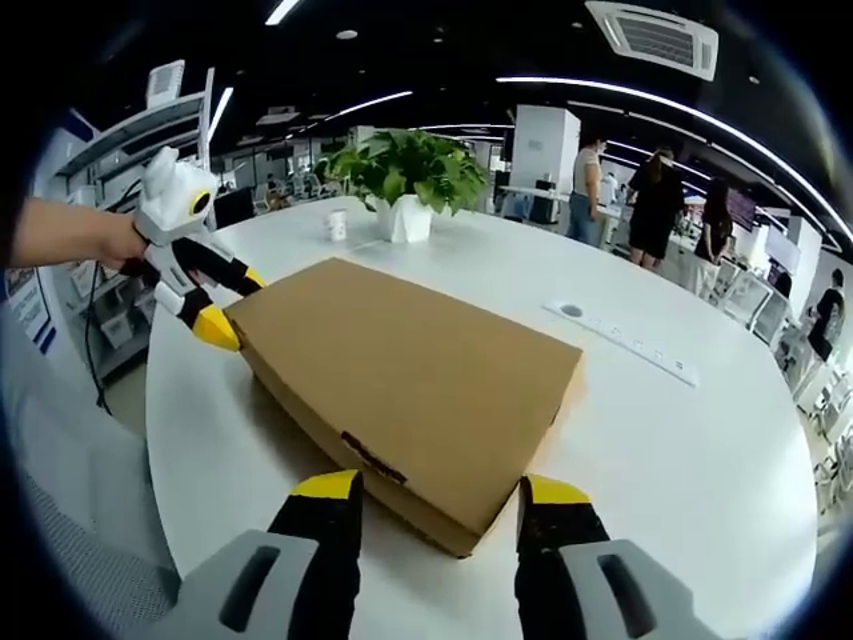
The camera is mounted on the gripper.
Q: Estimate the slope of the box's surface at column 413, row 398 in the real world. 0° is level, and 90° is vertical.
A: 2°
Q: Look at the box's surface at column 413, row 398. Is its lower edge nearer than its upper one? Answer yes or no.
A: yes
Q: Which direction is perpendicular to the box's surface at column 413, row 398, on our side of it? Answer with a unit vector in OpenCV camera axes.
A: x=-0.02, y=-0.84, z=-0.54
